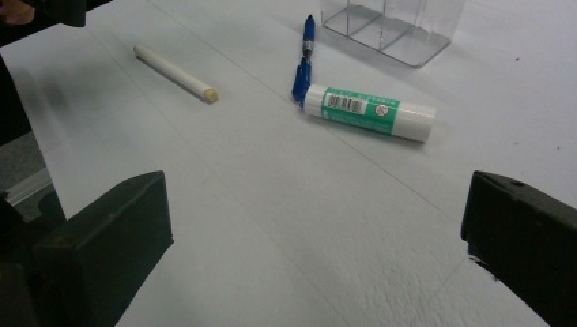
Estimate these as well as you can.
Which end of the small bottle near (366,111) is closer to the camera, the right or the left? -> Right.
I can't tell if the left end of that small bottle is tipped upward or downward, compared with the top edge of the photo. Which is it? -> Up.
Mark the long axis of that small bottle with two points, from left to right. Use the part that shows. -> (305,98) and (432,125)
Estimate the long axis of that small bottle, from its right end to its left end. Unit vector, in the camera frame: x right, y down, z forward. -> [-0.90, -0.27, 0.35]
